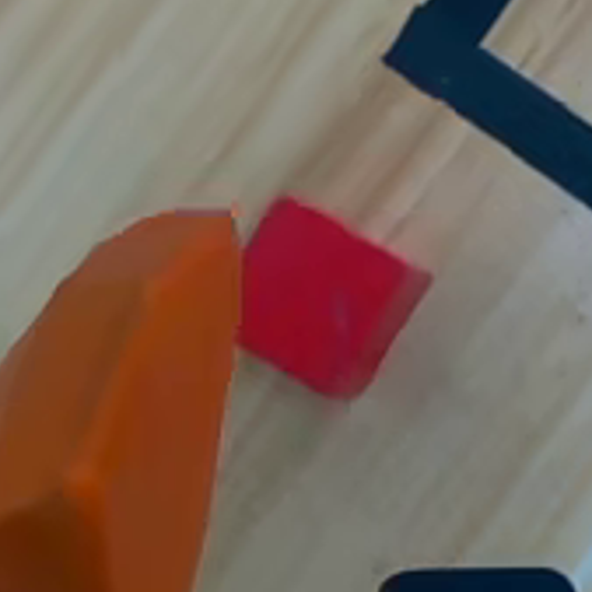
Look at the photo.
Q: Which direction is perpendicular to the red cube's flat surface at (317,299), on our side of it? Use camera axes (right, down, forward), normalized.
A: [-0.23, -0.06, -0.97]
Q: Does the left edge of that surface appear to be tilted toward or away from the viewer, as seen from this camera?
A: away
